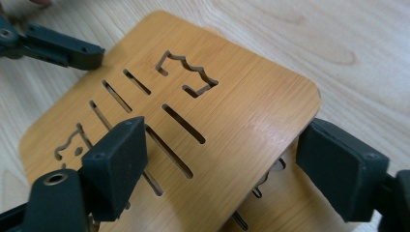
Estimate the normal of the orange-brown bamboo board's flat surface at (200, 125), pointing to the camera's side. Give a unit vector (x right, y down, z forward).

x=-0.28, y=-0.37, z=-0.89

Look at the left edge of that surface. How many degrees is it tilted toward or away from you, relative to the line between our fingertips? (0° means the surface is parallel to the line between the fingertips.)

away by 17°

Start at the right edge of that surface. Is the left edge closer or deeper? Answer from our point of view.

deeper

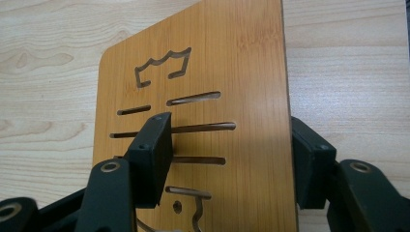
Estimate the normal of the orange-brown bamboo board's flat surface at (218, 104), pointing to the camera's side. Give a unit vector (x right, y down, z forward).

x=-0.47, y=-0.14, z=-0.87

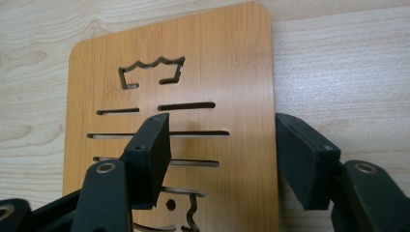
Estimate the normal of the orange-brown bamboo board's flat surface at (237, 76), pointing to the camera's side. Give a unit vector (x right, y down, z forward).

x=-0.34, y=-0.10, z=-0.94

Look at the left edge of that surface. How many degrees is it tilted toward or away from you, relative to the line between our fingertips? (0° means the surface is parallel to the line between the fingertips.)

away by 20°

